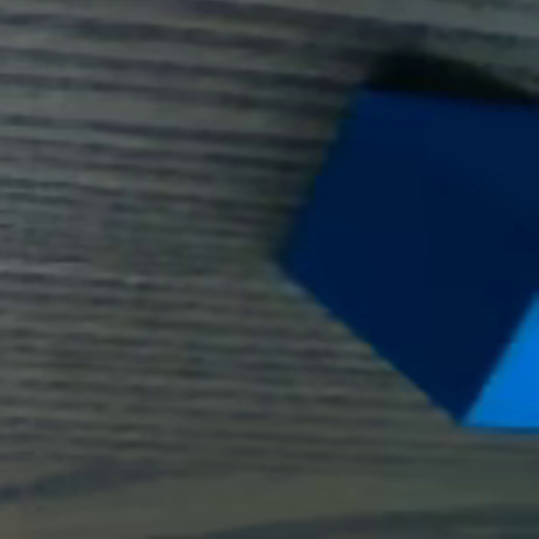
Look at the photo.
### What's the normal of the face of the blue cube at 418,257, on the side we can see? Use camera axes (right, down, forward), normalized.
(-0.75, -0.01, -0.66)

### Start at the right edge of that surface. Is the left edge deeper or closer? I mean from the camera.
deeper

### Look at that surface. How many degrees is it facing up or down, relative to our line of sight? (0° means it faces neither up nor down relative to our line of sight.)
up by 1 deg

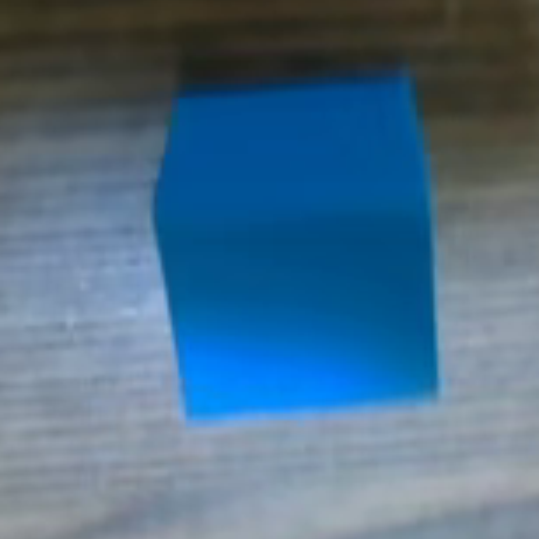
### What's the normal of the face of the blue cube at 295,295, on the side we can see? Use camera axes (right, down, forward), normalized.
(-0.03, 0.53, -0.85)

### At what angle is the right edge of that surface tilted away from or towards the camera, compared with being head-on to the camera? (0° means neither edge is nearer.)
0 deg

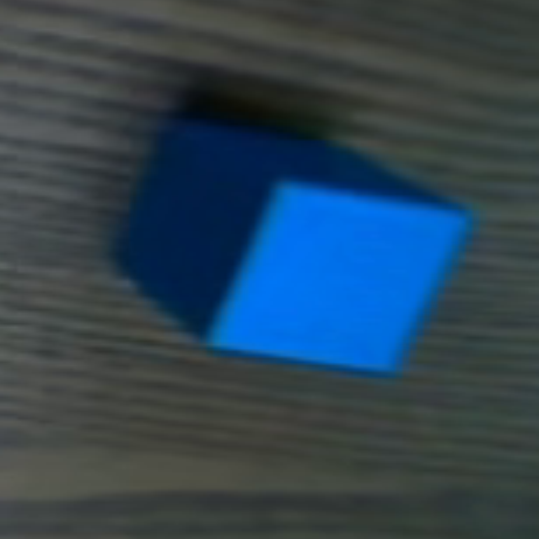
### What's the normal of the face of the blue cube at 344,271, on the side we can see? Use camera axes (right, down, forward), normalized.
(0.52, 0.43, -0.74)

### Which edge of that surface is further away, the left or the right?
the right edge

